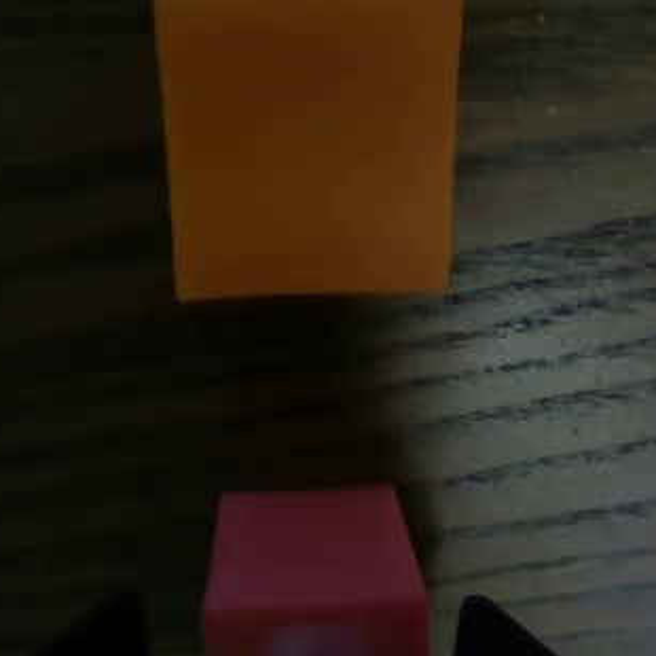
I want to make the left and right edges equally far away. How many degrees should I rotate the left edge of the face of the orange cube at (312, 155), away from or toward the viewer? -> Turn it 4 degrees away from the viewer
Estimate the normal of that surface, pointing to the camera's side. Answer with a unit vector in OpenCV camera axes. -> x=0.09, y=0.29, z=-0.95
